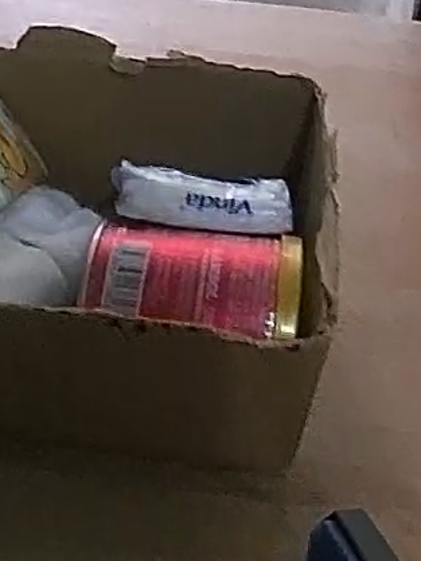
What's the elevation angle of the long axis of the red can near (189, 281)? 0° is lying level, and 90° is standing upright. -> 2 degrees
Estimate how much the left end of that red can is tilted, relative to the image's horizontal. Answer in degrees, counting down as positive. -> -8
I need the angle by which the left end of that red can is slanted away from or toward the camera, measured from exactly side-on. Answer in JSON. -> {"direction": "away", "degrees": 6}
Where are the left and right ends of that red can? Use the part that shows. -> (77, 265) and (300, 296)
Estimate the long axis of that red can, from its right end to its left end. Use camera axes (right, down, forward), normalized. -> [-0.99, -0.13, 0.07]
